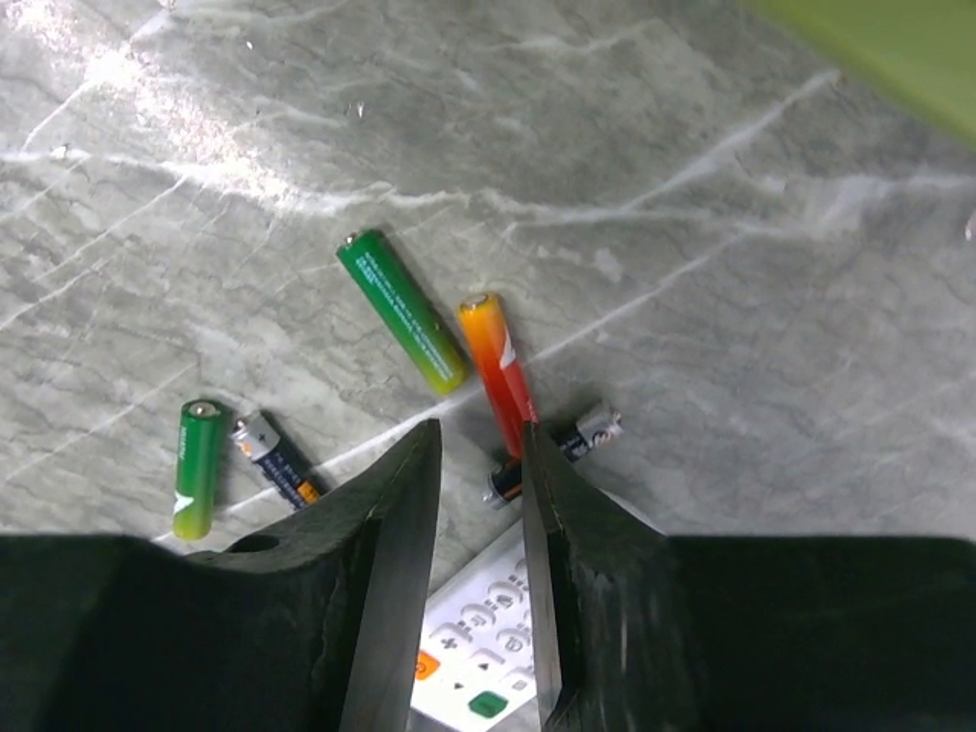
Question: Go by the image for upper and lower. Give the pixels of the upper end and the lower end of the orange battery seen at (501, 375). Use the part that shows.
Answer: (476, 295) and (526, 456)

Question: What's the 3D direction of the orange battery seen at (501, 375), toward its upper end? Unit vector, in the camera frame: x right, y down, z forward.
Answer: x=-0.27, y=-0.86, z=-0.42

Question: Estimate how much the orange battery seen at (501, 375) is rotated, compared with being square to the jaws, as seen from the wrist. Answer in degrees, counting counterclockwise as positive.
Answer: 17

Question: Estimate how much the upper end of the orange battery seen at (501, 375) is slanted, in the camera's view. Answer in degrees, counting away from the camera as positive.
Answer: -27

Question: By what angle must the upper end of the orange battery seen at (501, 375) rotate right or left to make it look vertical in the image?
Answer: Turn it 17° right

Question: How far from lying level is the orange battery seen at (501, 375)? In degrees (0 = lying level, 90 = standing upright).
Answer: 1°

